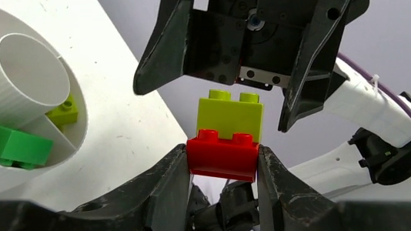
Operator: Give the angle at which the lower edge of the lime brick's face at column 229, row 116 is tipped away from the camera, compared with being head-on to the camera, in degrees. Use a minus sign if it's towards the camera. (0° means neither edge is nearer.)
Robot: -7
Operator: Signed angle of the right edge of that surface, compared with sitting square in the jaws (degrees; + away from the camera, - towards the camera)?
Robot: -3
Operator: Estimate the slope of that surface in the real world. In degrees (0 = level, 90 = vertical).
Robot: 78°.
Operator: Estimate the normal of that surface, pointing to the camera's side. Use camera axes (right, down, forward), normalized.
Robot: (-0.16, -0.12, -0.98)
